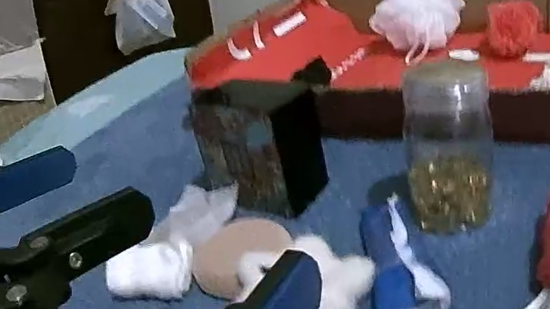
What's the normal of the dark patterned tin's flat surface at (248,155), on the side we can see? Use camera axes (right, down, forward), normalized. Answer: [-0.59, 0.45, -0.67]
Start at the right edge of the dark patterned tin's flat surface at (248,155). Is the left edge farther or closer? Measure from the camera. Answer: farther
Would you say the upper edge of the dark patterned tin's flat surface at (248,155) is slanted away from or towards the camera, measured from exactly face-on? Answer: towards
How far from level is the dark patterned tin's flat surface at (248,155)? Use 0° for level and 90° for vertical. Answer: 87°
